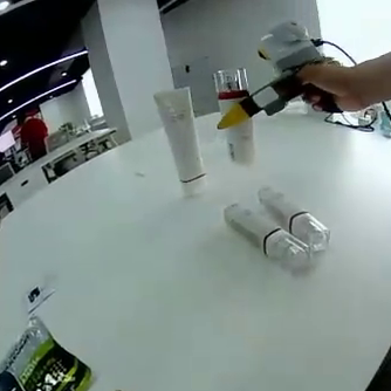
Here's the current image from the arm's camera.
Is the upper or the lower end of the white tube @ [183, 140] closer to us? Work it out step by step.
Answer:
Ends: upper [171, 89]; lower [194, 191]
Axis, lower to upper (right, down, forward): [-0.21, -0.90, -0.38]
Result: The upper end
